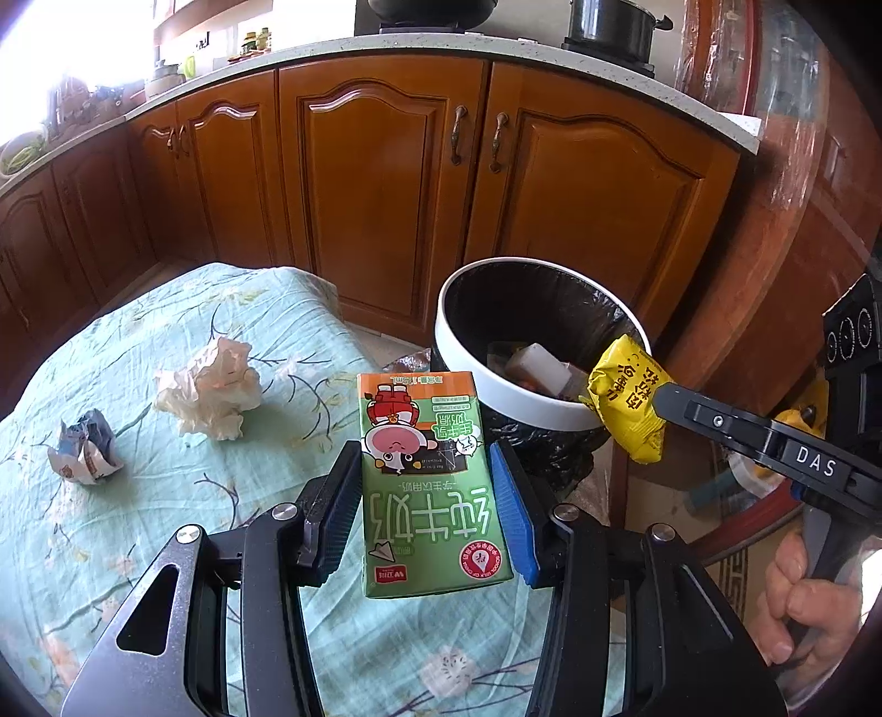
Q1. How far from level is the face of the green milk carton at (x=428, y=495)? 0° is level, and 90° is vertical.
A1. 5 degrees

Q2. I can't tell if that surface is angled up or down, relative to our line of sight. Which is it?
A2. up

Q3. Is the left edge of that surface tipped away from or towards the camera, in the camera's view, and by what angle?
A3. towards by 6 degrees

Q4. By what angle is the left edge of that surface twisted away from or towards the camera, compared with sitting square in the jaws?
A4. towards by 4 degrees

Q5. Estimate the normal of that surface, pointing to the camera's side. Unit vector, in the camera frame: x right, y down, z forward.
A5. (0.13, -0.62, -0.78)

